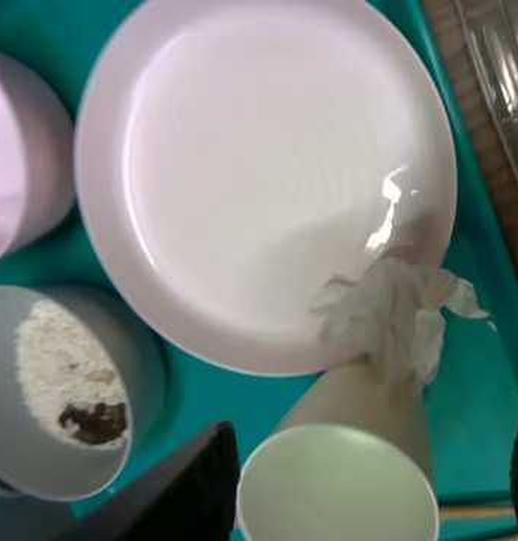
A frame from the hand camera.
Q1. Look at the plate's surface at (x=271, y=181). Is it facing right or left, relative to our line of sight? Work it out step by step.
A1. Normal (right, down, forward): [-0.41, 0.24, -0.88]
Result: left

